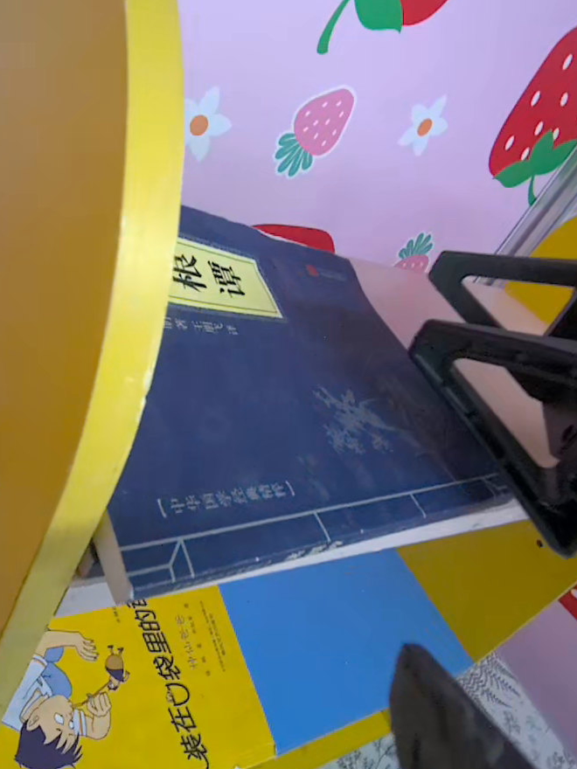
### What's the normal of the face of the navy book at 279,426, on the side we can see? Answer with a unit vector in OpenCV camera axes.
[0.59, -0.60, -0.54]

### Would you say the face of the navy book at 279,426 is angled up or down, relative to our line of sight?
Up.

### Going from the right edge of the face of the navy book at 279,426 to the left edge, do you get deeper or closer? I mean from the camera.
Closer.

